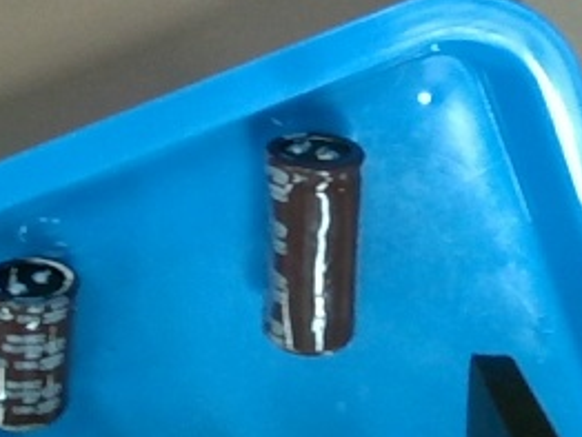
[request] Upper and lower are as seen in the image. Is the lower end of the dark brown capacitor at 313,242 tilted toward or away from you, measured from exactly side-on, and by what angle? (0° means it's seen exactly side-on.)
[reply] 26 deg away
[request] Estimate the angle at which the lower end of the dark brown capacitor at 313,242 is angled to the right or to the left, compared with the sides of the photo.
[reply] 2 deg left
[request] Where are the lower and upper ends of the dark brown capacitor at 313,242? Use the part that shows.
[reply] 309,354 and 316,134
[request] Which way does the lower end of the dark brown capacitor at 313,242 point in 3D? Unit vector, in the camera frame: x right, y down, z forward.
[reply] [-0.02, 0.91, 0.41]
